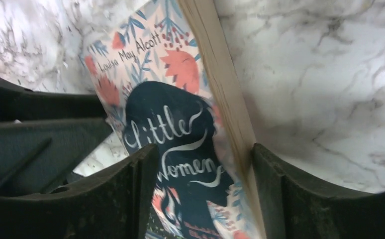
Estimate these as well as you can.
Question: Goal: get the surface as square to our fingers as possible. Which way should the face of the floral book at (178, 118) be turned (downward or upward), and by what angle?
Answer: turn it down by 24 degrees

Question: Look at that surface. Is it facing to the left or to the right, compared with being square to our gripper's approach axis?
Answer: left

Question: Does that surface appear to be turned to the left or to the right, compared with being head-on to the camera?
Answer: left

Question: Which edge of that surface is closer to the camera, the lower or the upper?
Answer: upper

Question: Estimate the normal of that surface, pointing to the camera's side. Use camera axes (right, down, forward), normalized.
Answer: x=-0.57, y=0.37, z=-0.73

